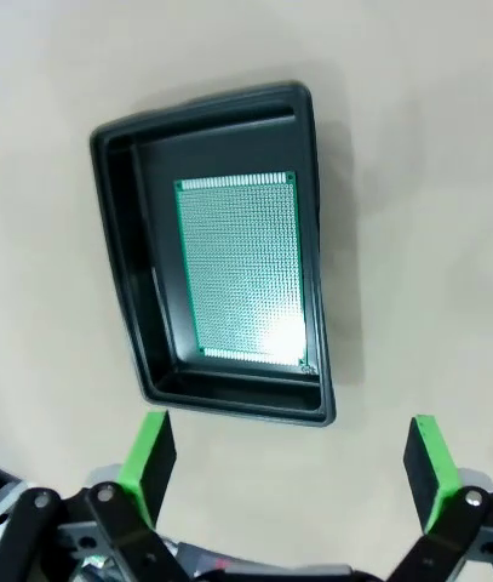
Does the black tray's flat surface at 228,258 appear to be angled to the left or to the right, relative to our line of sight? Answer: To the left
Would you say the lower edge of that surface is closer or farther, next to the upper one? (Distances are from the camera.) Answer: Farther
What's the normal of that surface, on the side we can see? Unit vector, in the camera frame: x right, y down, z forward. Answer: [-0.40, 0.32, -0.86]
